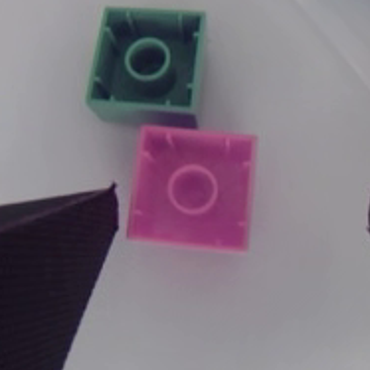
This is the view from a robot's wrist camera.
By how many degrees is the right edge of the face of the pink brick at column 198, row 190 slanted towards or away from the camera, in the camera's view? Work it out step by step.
Normal (right, down, forward): [-0.17, -0.14, -0.97]
Result: 8 degrees towards
